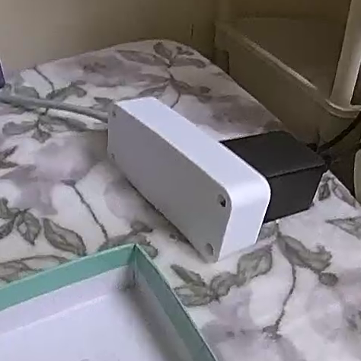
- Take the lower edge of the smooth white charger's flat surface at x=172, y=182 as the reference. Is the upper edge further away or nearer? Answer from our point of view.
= nearer
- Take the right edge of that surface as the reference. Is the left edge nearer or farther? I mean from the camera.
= farther
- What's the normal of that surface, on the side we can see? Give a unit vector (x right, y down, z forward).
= [-0.79, 0.22, -0.57]
